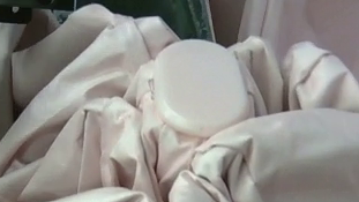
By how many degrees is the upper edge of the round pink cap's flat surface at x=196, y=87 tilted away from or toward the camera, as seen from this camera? away from the camera by 37 degrees
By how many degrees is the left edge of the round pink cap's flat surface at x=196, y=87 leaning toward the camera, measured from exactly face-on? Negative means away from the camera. -1
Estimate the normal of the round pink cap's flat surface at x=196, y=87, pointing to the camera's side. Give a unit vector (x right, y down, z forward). [-0.05, -0.57, -0.82]
